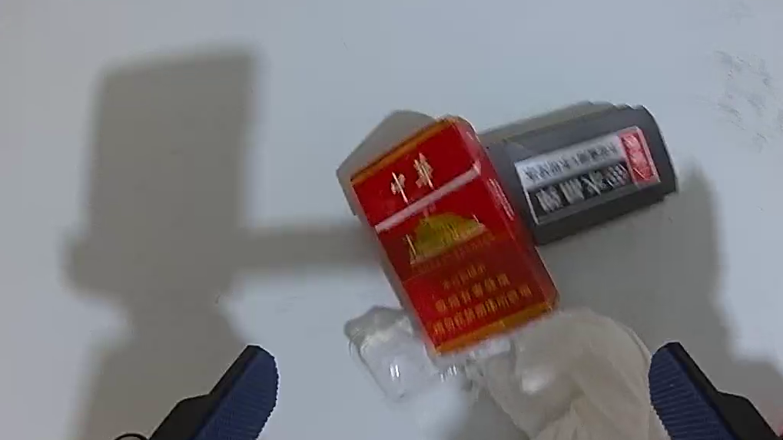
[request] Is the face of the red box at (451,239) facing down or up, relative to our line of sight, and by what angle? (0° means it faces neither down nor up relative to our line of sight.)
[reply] 11° down
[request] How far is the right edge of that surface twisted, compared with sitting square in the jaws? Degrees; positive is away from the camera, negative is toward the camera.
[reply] -20
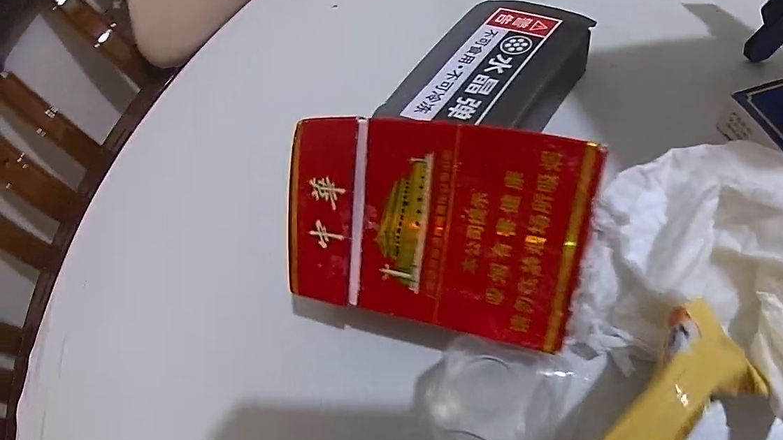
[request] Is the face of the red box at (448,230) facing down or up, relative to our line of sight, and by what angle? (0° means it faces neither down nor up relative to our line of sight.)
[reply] 8° down
